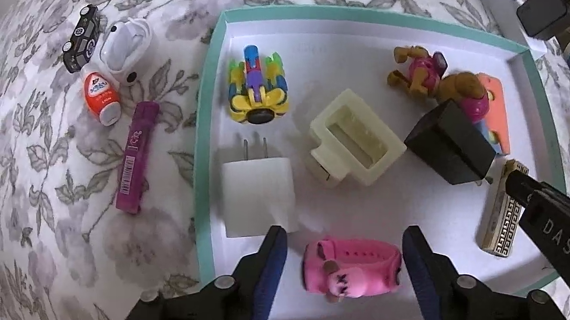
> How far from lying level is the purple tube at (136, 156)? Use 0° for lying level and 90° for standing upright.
1 degree.
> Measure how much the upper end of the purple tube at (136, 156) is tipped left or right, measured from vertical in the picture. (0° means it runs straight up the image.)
Right by 12 degrees.
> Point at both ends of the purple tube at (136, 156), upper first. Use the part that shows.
(151, 100) and (127, 214)
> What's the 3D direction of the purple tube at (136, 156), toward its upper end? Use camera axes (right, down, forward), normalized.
x=0.13, y=-0.97, z=0.22
